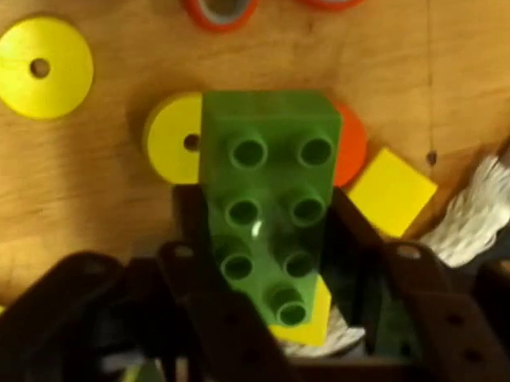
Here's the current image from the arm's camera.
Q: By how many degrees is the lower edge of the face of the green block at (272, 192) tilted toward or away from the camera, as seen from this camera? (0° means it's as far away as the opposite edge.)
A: away by 26 degrees
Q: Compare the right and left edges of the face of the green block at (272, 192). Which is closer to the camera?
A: left
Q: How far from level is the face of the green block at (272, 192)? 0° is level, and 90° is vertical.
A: 9 degrees
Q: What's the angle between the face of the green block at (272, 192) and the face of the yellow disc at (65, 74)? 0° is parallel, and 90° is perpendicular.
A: 10 degrees
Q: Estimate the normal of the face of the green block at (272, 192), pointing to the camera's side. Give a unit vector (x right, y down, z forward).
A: (0.20, 0.43, -0.88)
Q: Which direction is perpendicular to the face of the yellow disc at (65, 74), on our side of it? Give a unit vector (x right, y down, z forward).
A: (0.31, 0.30, -0.90)
